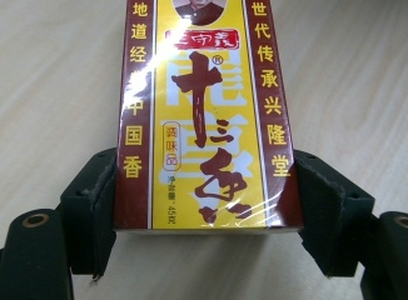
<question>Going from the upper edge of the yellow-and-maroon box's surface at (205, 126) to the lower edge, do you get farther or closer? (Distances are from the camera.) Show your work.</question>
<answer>Normal (right, down, forward): (0.08, -0.31, -0.95)
Result: Closer.</answer>
